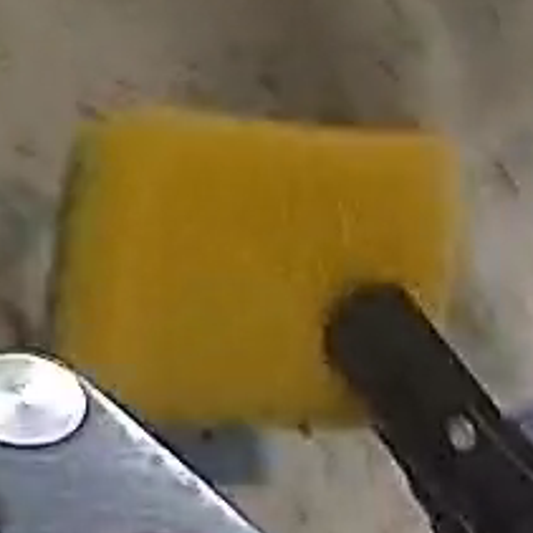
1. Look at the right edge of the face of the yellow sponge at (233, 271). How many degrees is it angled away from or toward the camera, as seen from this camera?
22 degrees away.
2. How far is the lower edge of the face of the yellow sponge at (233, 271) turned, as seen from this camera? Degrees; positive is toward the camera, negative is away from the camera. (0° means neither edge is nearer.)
-3
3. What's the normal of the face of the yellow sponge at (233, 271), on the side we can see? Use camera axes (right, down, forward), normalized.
(0.40, 0.04, -0.91)
